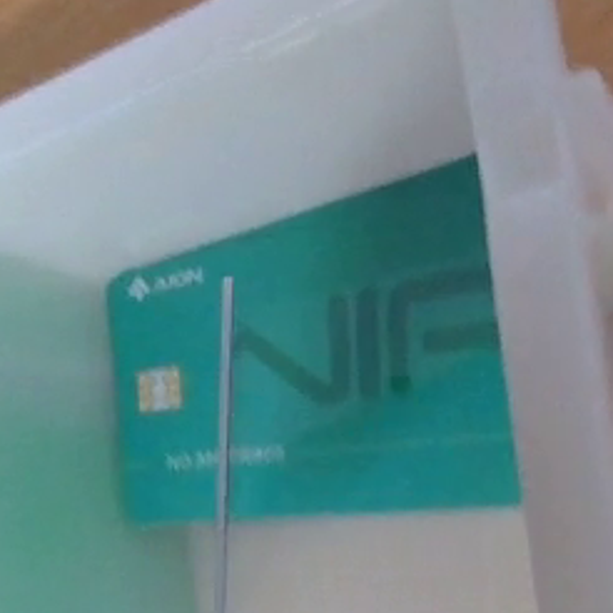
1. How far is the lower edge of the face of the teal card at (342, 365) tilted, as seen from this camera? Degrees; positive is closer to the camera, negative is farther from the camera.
5
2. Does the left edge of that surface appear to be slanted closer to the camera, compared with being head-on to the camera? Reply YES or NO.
NO
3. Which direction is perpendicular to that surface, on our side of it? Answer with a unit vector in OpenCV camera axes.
x=-0.45, y=-0.13, z=-0.89
